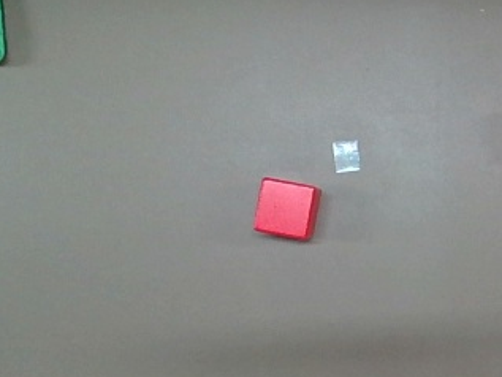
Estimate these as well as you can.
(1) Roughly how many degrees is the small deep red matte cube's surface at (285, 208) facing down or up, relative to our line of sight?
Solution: Up by 3°
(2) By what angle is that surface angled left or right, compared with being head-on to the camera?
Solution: Left by 10°
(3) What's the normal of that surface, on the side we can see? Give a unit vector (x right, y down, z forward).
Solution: x=-0.22, y=-0.08, z=-0.97
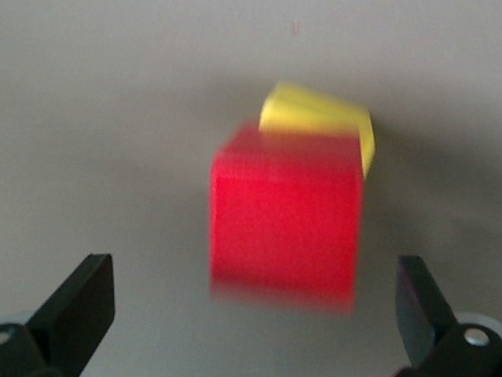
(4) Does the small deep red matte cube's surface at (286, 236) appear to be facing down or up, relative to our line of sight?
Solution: Down
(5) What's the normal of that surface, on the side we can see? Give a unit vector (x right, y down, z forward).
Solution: x=-0.15, y=0.39, z=-0.91
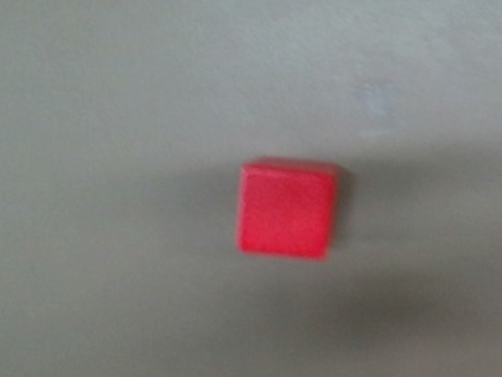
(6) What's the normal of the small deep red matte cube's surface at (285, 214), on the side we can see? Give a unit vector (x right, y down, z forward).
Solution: x=-0.18, y=0.13, z=-0.98
